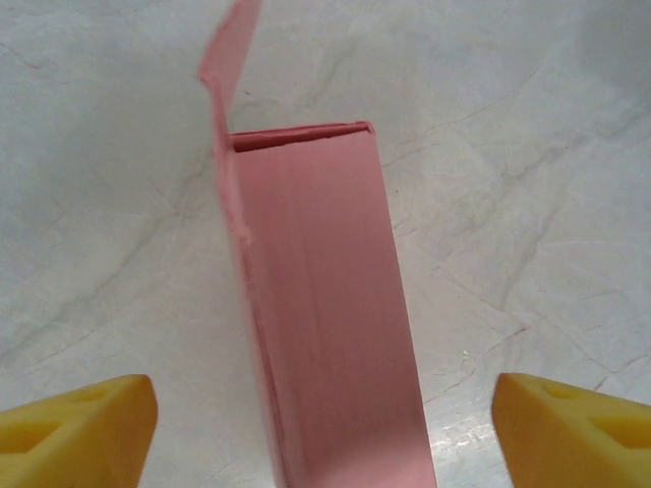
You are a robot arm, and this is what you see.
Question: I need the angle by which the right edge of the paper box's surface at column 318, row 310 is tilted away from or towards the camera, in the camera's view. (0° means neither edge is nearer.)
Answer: 18 deg away

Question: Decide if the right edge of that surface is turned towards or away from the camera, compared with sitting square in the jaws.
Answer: away

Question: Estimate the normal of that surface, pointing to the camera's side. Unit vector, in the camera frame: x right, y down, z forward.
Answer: x=0.33, y=-0.08, z=-0.94

